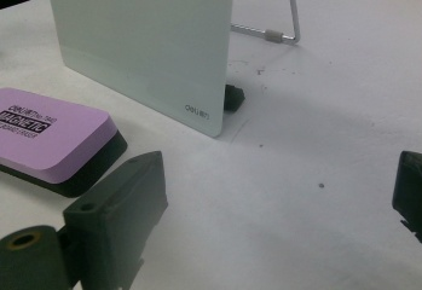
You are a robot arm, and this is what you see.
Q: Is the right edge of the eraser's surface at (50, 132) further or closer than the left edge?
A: closer
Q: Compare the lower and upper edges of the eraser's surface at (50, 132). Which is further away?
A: upper
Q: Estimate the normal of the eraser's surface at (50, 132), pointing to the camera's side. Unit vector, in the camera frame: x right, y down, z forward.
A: x=-0.19, y=-0.69, z=-0.70
